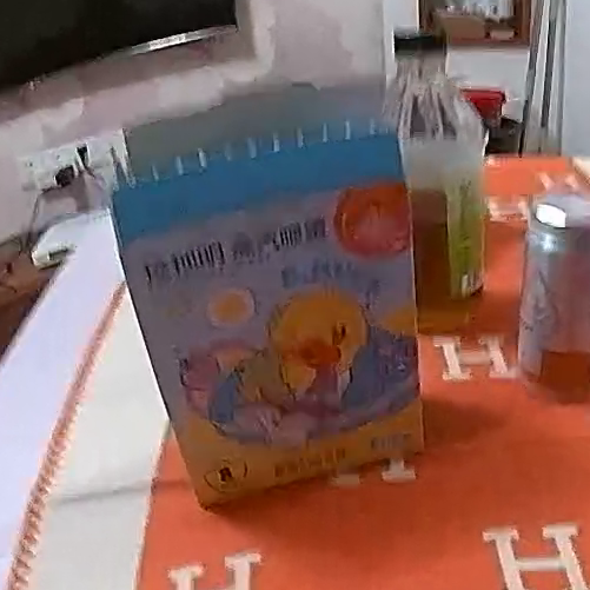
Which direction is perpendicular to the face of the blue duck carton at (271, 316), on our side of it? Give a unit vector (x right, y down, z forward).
x=0.17, y=0.40, z=-0.90
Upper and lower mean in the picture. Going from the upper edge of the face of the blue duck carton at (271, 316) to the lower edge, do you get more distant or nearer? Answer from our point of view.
More distant.
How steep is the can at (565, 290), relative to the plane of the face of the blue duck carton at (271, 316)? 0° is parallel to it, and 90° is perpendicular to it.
3 degrees.
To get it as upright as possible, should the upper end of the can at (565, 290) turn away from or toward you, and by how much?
Turn it toward me by 5 degrees.
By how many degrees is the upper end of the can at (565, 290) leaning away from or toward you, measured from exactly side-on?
Toward me by 22 degrees.
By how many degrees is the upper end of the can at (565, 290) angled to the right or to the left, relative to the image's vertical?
To the right by 6 degrees.
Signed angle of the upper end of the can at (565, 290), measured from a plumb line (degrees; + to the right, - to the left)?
1
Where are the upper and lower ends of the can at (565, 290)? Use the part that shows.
(574, 190) and (554, 390)
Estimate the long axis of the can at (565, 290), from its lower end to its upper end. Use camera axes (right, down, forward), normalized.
x=-0.11, y=-0.92, z=-0.37
